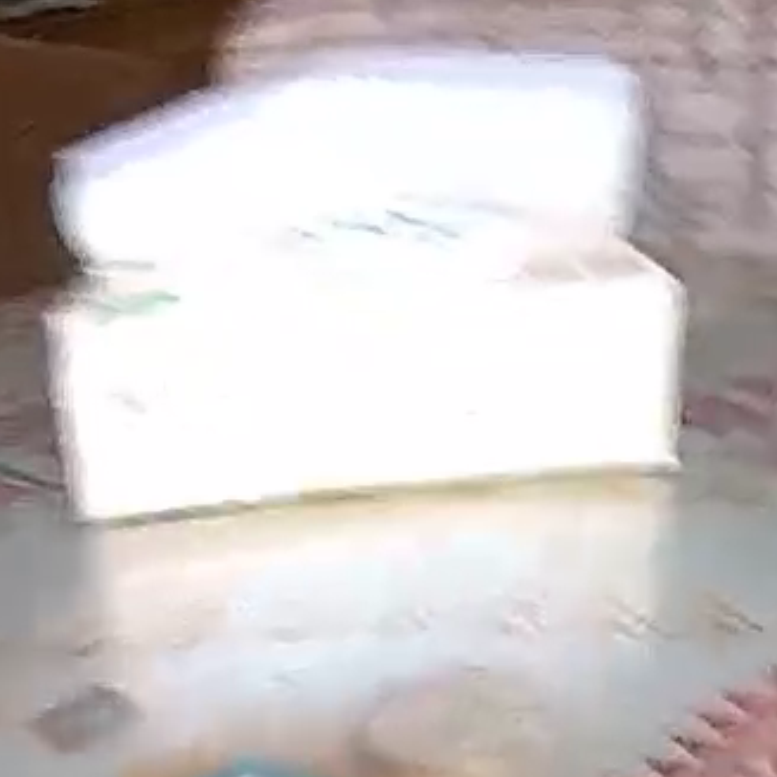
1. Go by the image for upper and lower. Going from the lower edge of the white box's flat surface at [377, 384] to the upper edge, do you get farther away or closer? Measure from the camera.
Closer
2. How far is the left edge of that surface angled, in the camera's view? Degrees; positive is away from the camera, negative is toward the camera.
-4
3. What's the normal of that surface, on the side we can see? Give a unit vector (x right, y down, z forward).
x=0.08, y=0.26, z=-0.96
